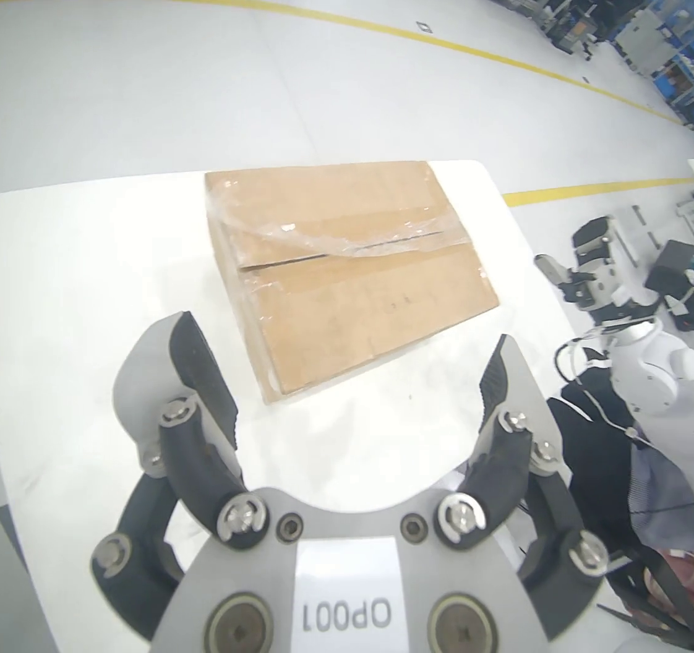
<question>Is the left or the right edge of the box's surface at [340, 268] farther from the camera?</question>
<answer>The right edge.</answer>
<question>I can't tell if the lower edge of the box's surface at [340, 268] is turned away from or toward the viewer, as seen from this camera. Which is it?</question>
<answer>Toward the viewer.</answer>
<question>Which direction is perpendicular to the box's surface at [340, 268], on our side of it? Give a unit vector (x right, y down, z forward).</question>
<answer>(0.33, -0.28, -0.90)</answer>
